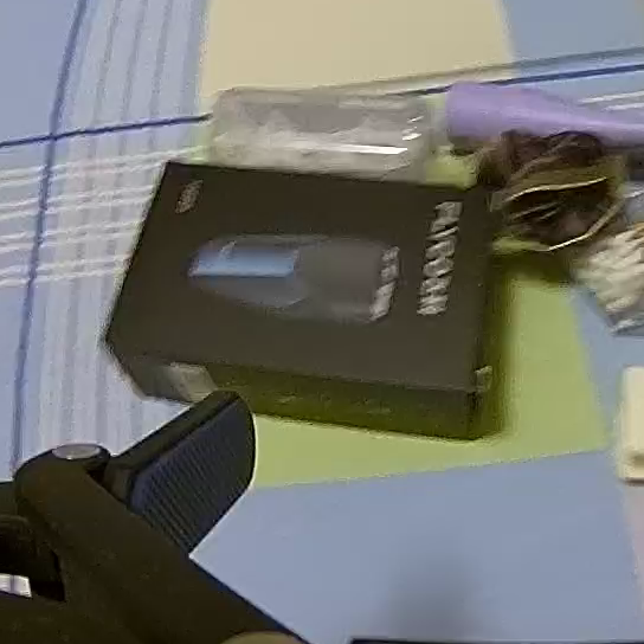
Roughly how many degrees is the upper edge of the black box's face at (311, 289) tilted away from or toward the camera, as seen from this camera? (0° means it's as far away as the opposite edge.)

29° away

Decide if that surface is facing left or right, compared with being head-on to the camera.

Left

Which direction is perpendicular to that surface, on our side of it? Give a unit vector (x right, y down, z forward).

x=-0.16, y=-0.45, z=-0.88

